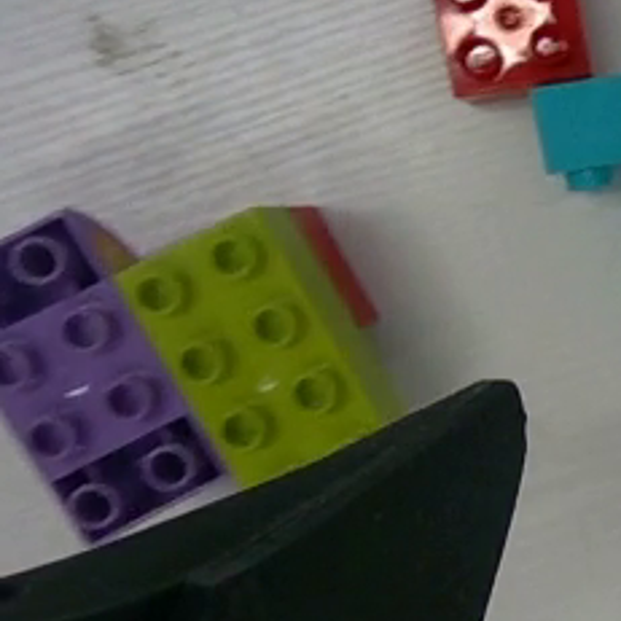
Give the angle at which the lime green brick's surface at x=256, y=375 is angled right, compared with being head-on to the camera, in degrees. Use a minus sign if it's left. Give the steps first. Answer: Normal (right, down, forward): x=-0.25, y=0.07, z=-0.97
Result: -17
